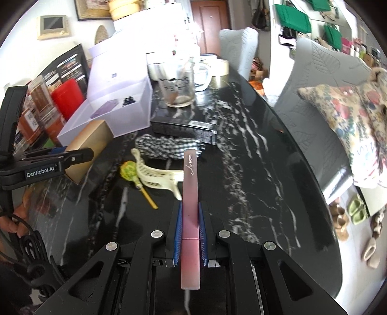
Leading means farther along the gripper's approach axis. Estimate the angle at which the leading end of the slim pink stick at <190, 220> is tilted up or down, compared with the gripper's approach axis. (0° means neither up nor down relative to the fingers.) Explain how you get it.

Ends: upper <190, 149>; lower <190, 289>
Axis, lower to upper (right, down, forward): [-0.01, -0.76, 0.65]
Fingers: [-0.02, -0.20, 0.98]
Result: Up by 37 degrees.

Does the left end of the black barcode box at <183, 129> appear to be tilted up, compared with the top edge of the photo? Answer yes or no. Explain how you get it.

Ends: left <150, 123>; right <217, 135>
Result: Yes.

